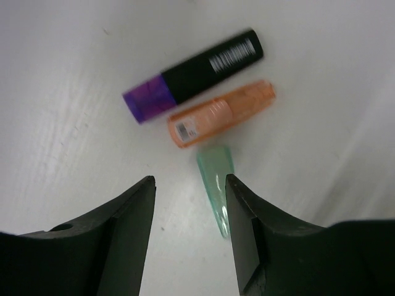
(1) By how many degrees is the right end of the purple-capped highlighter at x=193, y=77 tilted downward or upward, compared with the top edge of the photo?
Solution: Up by 29°
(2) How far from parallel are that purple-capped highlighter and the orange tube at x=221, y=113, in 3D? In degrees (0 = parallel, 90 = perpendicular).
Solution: 4°
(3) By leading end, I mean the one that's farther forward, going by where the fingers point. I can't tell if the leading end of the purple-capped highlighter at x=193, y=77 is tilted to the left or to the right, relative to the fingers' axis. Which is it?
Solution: Right
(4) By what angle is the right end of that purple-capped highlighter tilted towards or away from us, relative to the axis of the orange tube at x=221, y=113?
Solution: Towards by 1°
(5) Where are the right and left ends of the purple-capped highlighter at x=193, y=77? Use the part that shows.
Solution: x=258, y=40 and x=131, y=111
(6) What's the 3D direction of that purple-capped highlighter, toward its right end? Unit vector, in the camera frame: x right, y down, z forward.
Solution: (0.87, -0.48, -0.04)
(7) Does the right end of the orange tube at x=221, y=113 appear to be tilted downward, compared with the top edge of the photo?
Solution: No
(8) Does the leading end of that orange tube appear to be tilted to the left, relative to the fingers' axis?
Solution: No
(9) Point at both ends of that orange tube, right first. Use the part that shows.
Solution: x=273, y=89 and x=171, y=136
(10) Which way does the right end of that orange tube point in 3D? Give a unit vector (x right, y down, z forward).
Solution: (0.91, -0.42, -0.01)
